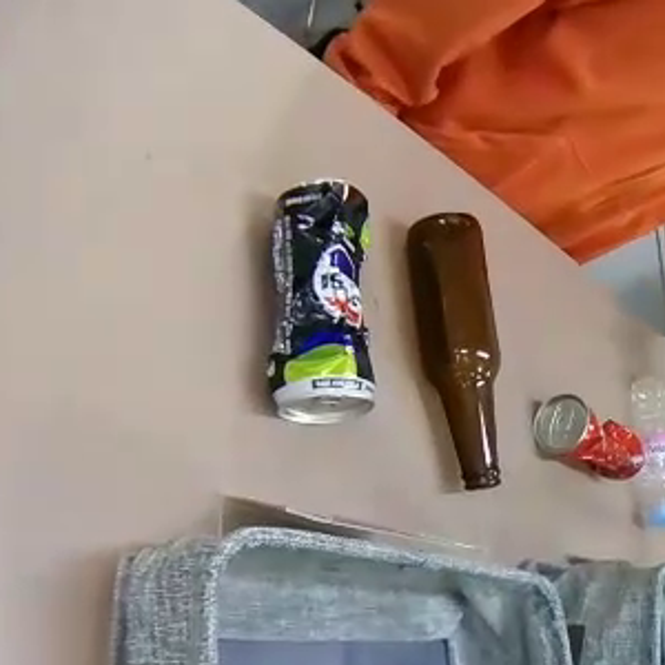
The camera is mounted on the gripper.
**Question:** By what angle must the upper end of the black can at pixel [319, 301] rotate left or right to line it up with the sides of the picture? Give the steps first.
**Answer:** Ends: upper [324, 180]; lower [319, 423]
Result: Turn it 1° left

